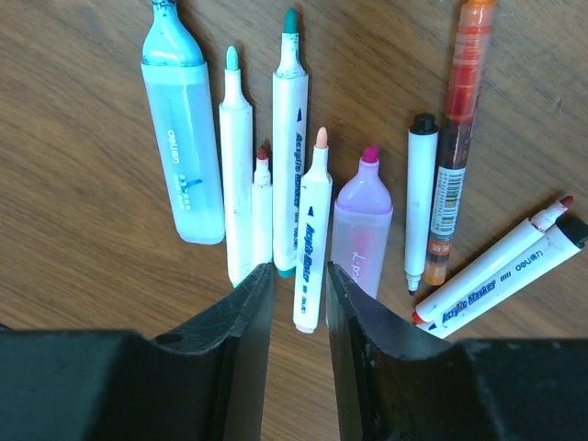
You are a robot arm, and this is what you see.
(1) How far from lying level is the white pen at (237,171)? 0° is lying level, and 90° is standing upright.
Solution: 4 degrees
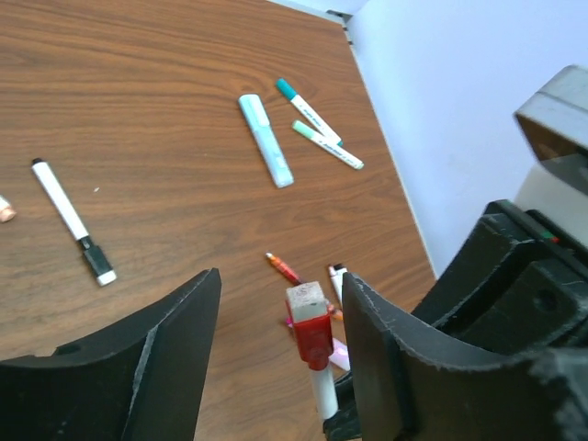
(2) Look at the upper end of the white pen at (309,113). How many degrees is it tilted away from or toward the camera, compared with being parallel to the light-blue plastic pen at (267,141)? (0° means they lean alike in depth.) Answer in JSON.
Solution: {"direction": "toward", "degrees": 22}
